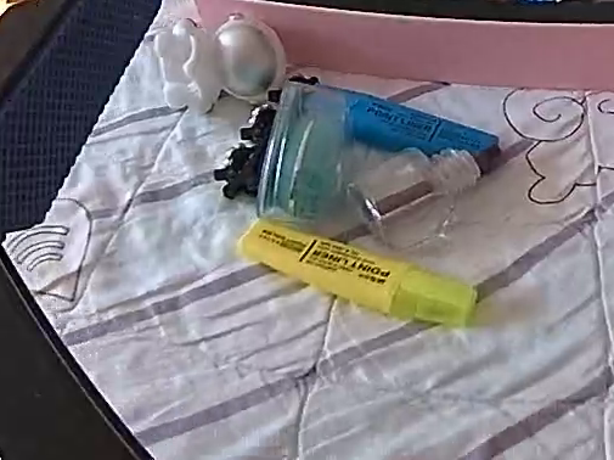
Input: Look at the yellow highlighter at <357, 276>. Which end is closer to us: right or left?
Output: the right end
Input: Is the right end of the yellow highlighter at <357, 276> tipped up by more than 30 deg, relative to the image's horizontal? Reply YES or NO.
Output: NO
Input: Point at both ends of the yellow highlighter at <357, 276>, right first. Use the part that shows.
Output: <475, 313> and <241, 230>
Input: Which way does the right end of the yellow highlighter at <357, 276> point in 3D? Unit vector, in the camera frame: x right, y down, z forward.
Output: x=0.84, y=0.33, z=-0.44
